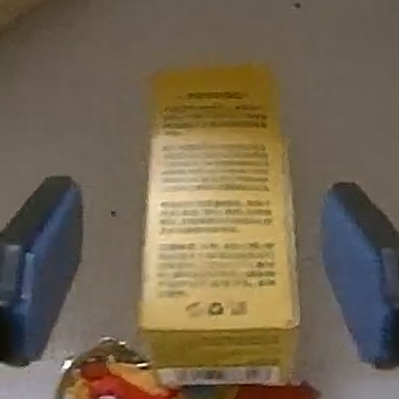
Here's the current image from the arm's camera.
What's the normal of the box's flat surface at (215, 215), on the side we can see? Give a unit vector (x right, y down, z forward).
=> [-0.01, -0.53, -0.85]
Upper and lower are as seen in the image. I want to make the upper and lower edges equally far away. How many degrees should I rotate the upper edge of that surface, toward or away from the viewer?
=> Turn it 31° toward the viewer
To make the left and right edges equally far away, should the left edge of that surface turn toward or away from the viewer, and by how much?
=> 0°
